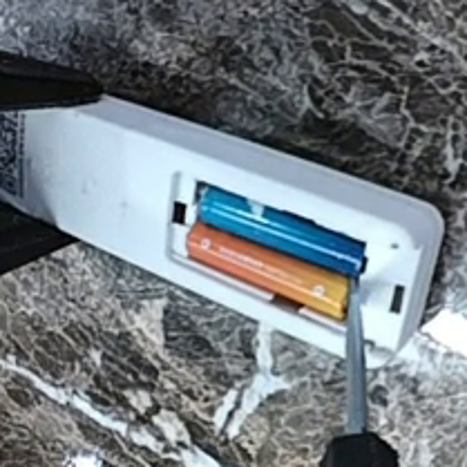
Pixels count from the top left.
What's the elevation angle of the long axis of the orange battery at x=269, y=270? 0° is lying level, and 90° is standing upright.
1 degree
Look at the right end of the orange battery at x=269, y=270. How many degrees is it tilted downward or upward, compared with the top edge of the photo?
22 degrees downward
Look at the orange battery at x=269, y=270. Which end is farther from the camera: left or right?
the left end
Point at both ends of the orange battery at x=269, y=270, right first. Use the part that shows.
x=350, y=303 and x=188, y=237
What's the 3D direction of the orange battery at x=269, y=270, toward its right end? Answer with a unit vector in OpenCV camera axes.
[0.83, 0.33, -0.45]
